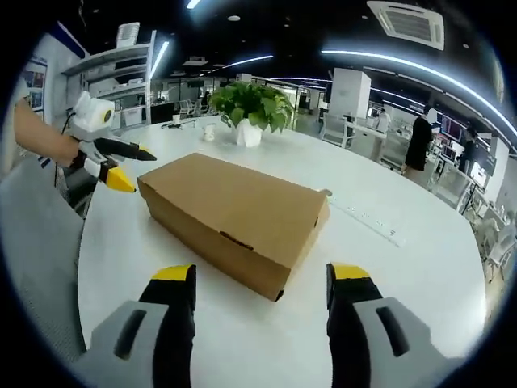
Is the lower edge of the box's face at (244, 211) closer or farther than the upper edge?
Closer
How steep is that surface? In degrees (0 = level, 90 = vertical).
0 deg
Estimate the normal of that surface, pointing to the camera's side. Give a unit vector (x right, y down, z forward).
(0.07, -0.85, -0.53)
